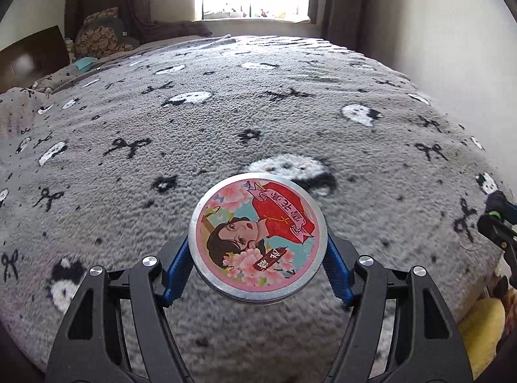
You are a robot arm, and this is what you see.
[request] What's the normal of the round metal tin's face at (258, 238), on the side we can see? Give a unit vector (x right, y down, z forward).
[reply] [0.03, -0.52, -0.85]
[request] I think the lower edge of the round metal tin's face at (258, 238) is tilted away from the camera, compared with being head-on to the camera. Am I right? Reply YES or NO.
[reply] NO
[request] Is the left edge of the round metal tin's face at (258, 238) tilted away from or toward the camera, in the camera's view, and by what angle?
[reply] 2 degrees toward the camera.
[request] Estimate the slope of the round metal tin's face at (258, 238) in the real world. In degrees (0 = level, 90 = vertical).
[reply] 8 degrees.
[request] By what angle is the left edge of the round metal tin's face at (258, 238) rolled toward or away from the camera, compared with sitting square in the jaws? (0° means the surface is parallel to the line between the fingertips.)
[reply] 1 degree toward the camera.
